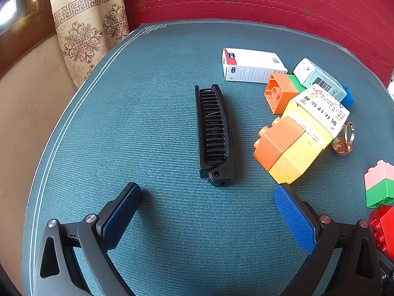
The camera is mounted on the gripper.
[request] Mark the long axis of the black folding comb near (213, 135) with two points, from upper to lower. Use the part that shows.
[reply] (207, 83) and (218, 186)
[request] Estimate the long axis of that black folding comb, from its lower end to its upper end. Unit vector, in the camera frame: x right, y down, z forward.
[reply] x=-0.03, y=-0.86, z=0.50
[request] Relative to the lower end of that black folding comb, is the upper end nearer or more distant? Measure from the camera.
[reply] More distant
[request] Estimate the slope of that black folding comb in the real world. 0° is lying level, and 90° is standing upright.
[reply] 2°
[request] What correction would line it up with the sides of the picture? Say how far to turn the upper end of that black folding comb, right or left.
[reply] Turn it right by 6°
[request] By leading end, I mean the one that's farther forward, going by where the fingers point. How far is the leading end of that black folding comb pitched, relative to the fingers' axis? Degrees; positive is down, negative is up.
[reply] -41
